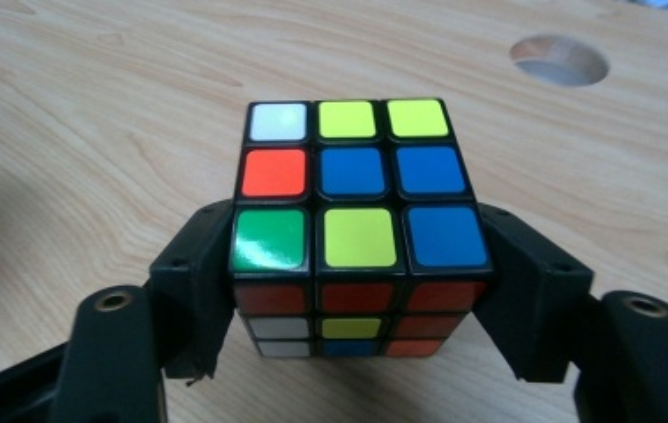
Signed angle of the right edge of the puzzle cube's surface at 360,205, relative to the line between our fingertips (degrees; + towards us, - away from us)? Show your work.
Normal (right, down, forward): (0.03, -0.58, -0.82)
Line between the fingertips: (1.00, 0.01, 0.07)
Result: 2

